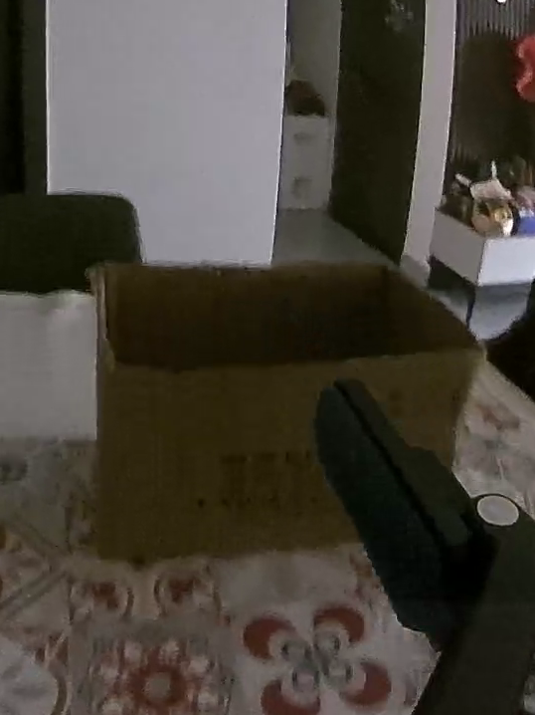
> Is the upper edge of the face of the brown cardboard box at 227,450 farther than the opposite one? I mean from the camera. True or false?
false
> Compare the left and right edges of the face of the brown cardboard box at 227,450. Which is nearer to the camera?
left
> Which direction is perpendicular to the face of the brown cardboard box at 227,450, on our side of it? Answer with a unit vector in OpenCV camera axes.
(0.24, 0.52, -0.82)
